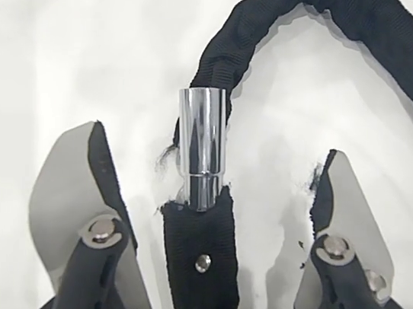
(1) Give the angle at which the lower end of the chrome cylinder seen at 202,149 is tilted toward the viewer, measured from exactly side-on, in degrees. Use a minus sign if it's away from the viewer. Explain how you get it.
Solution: Ends: lower 202,211; upper 203,87
Axis, upper to lower (right, down, forward): x=-0.01, y=1.00, z=-0.01
Result: 1
